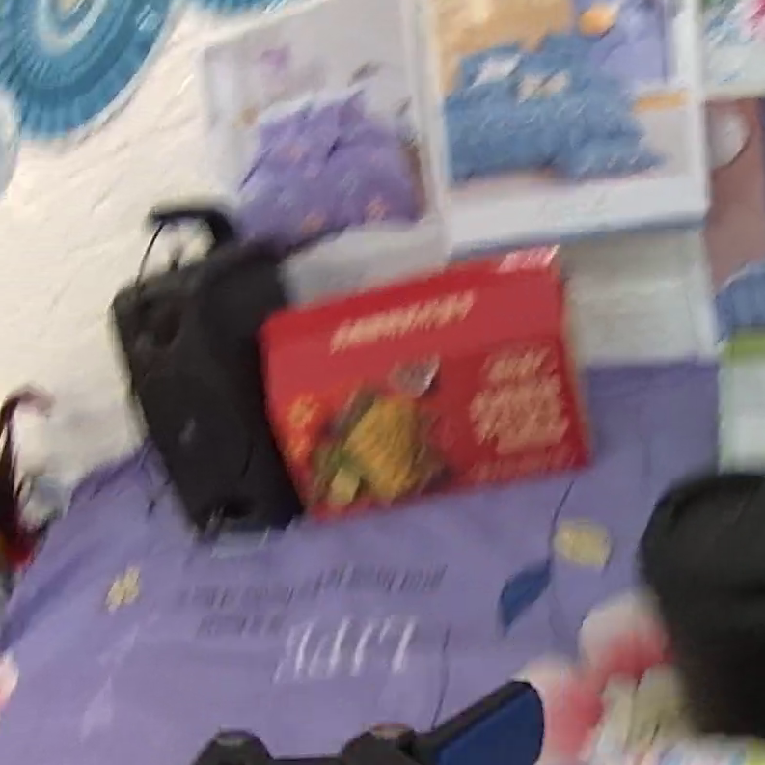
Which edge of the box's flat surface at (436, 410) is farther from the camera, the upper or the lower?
Lower

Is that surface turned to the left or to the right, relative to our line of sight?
Left

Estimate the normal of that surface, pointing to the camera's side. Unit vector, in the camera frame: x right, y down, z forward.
(-0.24, 0.37, -0.90)

